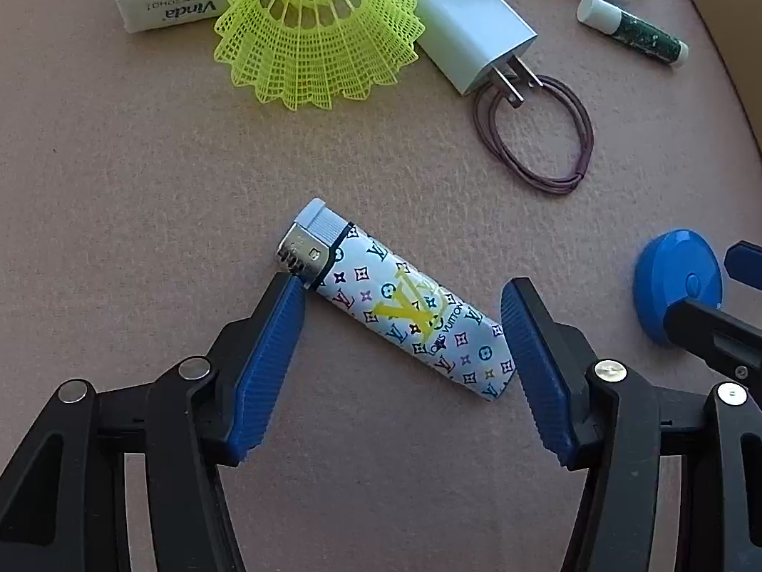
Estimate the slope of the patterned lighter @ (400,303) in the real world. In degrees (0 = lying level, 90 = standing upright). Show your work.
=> Ends: right (511,379); left (292,221)
Axis, left to right (right, down, forward): (0.80, 0.60, 0.10)
Up: (0.20, -0.10, -0.98)
Result: 0°
